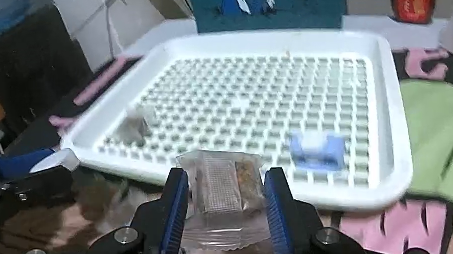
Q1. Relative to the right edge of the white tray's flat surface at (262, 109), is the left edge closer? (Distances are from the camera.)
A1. no

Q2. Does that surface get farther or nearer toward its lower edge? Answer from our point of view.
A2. nearer

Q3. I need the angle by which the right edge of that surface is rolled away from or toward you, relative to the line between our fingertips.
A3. 12° toward

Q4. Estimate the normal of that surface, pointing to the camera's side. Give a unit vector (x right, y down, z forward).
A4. x=-0.20, y=-0.76, z=-0.62

